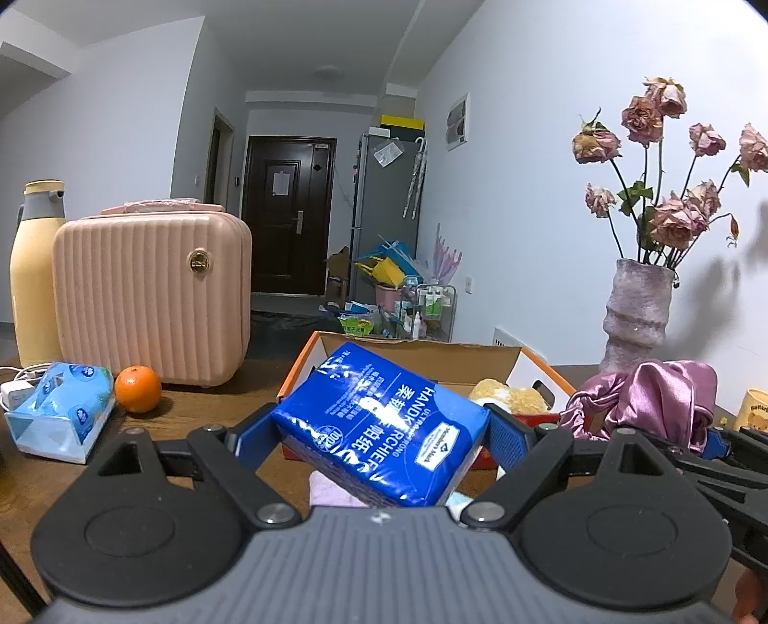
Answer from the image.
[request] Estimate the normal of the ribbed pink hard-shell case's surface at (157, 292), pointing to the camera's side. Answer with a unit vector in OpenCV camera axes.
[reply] [0.20, 0.24, -0.95]
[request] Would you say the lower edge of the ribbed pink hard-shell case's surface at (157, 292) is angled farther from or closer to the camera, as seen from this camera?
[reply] Farther
